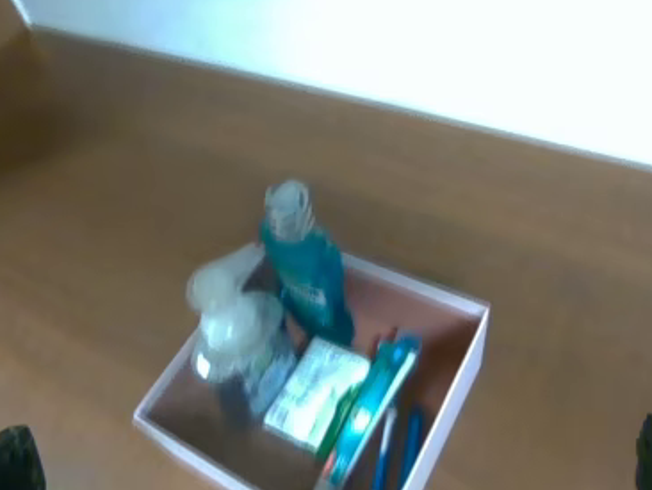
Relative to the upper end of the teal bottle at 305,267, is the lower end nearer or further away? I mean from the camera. further away
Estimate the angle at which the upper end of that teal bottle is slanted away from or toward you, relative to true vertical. 7° away from me
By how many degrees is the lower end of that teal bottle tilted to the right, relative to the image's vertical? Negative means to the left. 19
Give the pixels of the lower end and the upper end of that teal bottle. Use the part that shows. 334,349 and 277,185
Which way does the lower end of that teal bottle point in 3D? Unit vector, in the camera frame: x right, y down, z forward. x=0.21, y=0.69, z=0.69
